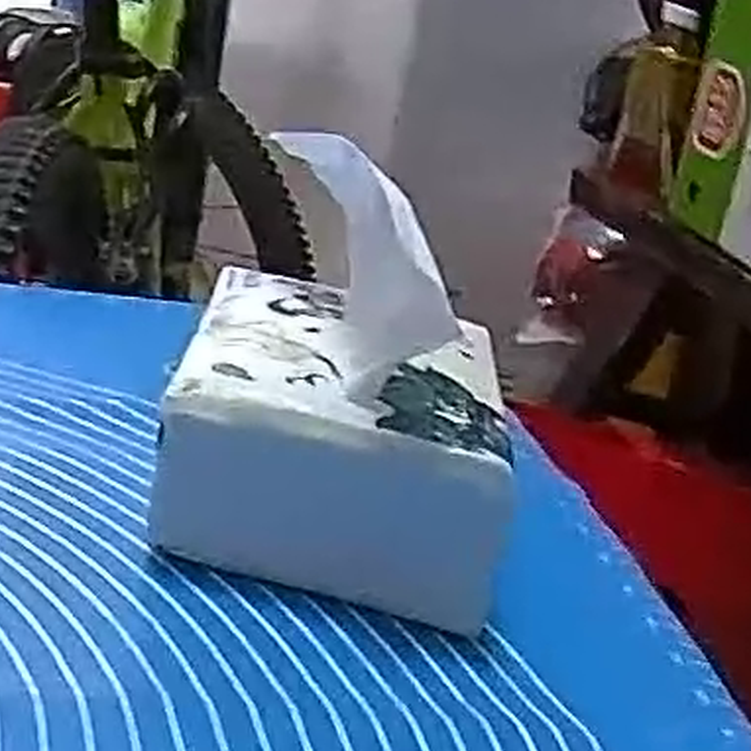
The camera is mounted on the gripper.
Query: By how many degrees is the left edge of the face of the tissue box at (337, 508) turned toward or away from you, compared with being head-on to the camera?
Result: away by 2 degrees
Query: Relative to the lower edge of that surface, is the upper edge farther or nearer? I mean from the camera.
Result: nearer
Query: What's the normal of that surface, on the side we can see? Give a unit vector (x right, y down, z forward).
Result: (-0.01, 0.27, -0.96)
